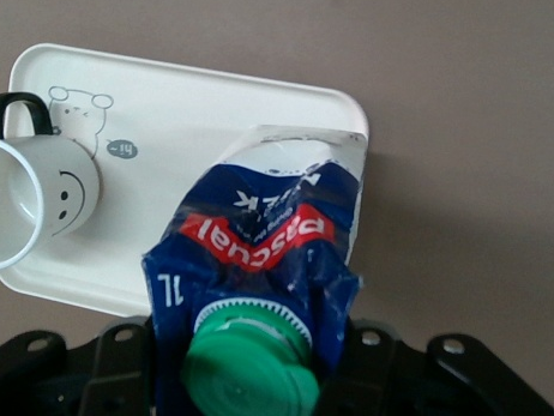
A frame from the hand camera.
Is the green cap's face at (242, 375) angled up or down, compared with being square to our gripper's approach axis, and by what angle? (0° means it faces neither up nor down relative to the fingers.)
down by 8°
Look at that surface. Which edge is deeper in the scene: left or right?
left
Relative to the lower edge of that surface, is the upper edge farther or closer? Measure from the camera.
closer
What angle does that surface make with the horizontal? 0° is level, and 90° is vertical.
12°
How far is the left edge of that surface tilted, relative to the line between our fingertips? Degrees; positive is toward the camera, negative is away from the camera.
-10
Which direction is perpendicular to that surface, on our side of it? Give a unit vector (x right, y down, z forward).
[-0.19, 0.41, -0.89]
